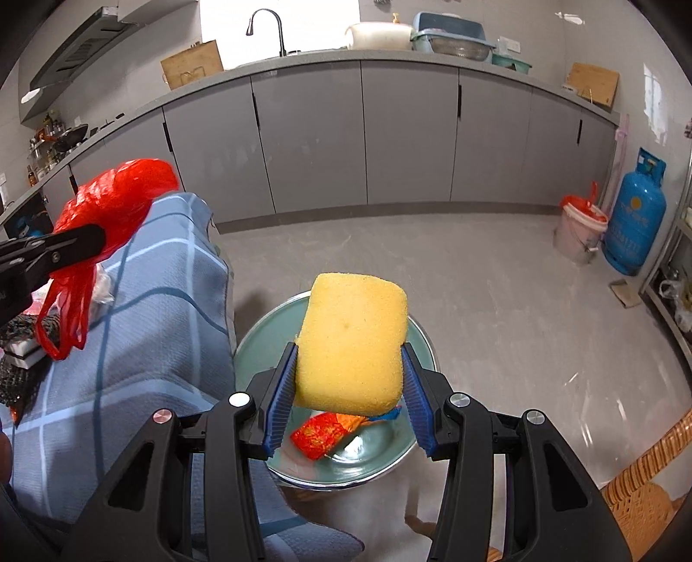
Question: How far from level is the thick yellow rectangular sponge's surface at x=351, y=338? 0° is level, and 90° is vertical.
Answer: 6 degrees.

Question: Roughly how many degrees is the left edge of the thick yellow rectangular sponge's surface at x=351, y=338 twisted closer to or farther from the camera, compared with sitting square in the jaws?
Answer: 3 degrees farther.

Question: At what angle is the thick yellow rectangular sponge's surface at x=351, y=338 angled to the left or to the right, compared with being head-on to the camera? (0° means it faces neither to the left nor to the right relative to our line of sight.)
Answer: 2 degrees left.

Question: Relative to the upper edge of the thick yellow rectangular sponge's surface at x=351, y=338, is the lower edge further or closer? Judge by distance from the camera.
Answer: Closer.

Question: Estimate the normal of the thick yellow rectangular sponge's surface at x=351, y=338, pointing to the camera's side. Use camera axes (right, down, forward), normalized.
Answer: (-0.04, -0.65, -0.76)

